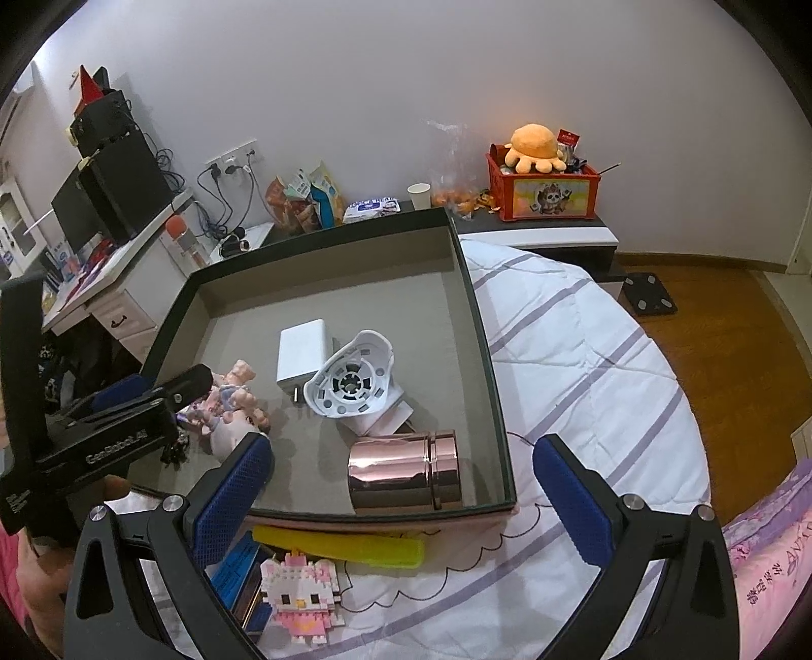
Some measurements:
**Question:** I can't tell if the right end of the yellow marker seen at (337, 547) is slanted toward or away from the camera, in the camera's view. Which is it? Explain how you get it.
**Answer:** Ends: right (424, 554); left (252, 529)
Axis, left to right (right, down, forward): x=0.99, y=-0.06, z=-0.15
Result: toward

